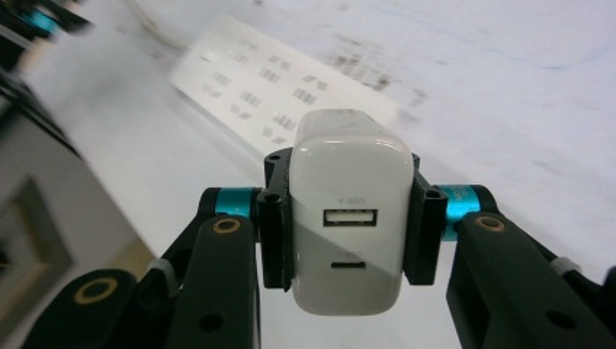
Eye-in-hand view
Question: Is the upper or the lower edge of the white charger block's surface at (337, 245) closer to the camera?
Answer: upper

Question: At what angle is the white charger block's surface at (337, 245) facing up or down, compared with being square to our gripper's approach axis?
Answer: up by 1 deg

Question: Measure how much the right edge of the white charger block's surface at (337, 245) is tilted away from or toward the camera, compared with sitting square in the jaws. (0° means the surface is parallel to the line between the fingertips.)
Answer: 0 deg

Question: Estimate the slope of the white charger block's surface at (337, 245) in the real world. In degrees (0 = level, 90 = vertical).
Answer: 40 deg

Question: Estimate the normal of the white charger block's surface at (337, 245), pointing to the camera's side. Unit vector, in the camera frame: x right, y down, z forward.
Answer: (0.00, 0.28, -0.96)

